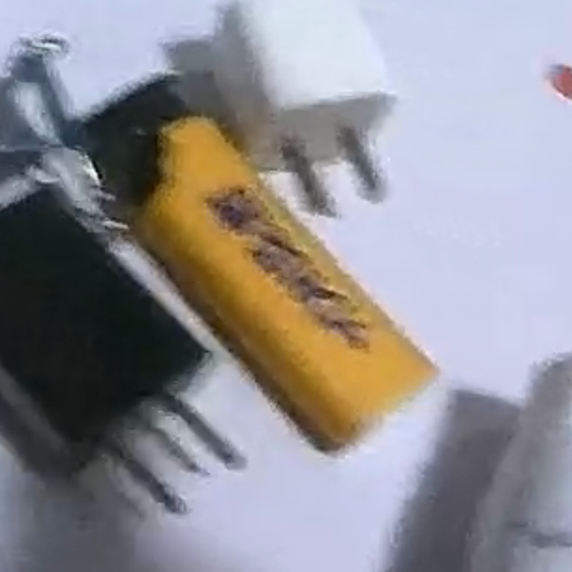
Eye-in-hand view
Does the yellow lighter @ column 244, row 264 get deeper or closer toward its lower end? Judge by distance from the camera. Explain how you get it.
Ends: lower column 382, row 421; upper column 112, row 101
Axis, upper to lower (right, down, forward): (0.63, 0.76, -0.16)
Result: closer
